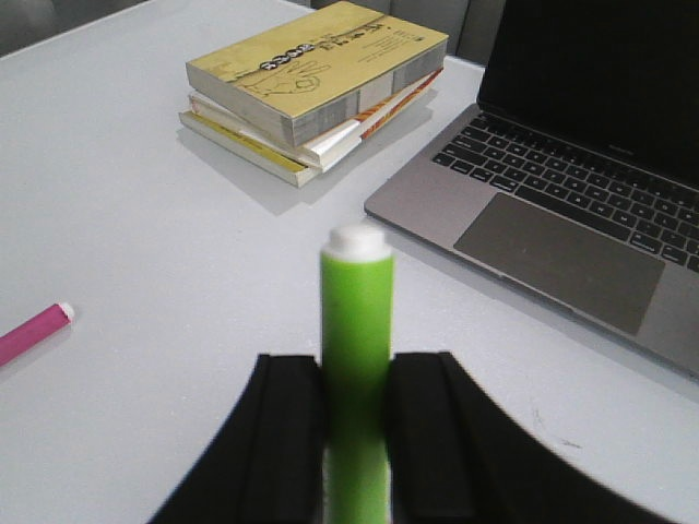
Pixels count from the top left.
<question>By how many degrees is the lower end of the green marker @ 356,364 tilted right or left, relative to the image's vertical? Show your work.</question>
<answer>Ends: lower 360,523; upper 353,225
Result: Right by 1 degree.</answer>
